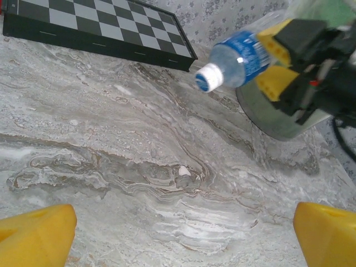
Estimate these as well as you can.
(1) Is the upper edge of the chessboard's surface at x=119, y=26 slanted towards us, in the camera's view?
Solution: No.
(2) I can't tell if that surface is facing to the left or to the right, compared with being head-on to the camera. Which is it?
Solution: To the right.
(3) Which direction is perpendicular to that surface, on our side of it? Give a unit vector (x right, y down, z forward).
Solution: (0.47, -0.55, -0.69)
